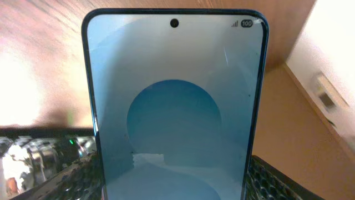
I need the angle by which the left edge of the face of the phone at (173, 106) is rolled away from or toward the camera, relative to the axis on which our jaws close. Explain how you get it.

Normal (right, down, forward): [-0.02, 0.25, -0.97]
Line between the fingertips: [1.00, 0.01, 0.00]
Result: 1 degree away from the camera

